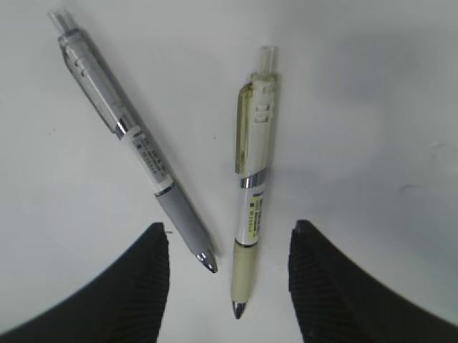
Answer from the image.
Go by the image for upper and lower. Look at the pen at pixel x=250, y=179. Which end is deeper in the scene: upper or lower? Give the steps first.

Ends: lower x=241, y=319; upper x=259, y=46
Axis, upper to lower (right, down, forward): x=-0.03, y=0.90, z=0.42
Result: Lower.

